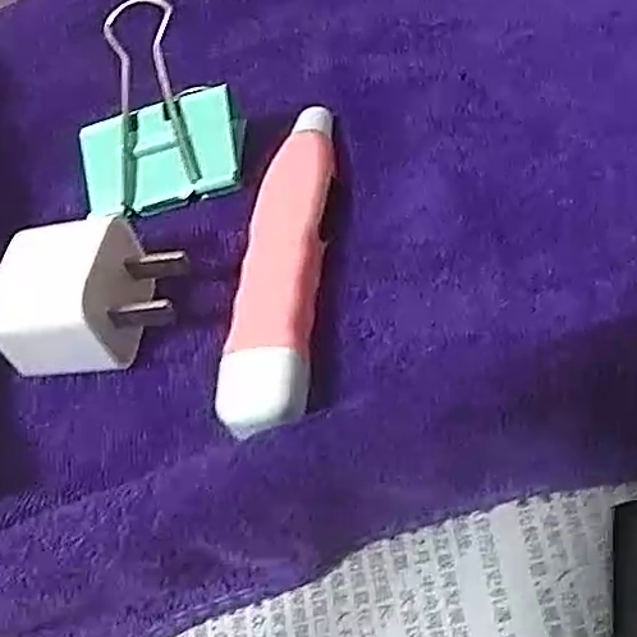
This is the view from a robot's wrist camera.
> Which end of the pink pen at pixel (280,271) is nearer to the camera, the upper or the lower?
lower
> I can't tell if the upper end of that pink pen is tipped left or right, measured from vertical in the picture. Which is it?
right
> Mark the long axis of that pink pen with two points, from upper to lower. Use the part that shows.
(313,106) and (259,439)
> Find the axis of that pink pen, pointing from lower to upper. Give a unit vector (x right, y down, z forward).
(0.07, -0.80, 0.60)
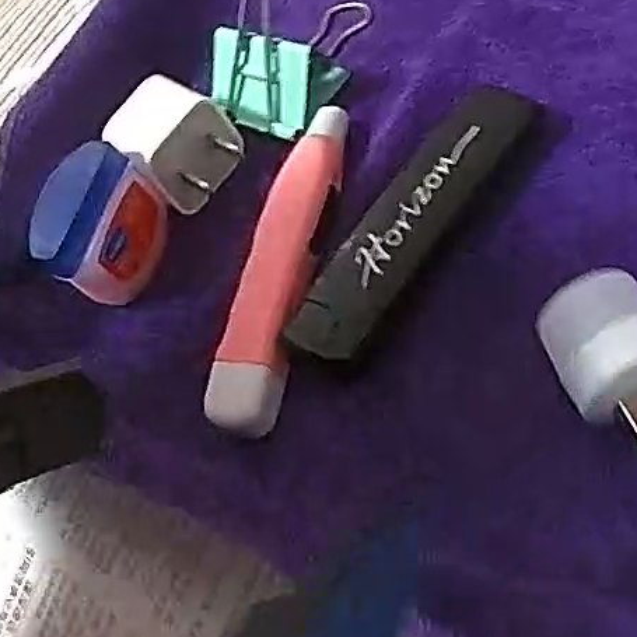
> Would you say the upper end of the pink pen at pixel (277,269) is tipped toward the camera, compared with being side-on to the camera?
no
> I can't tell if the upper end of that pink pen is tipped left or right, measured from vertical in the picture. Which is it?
right
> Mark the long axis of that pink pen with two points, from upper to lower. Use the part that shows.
(332,107) and (232,434)
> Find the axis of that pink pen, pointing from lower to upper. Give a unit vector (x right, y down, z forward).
(0.24, -0.88, 0.40)
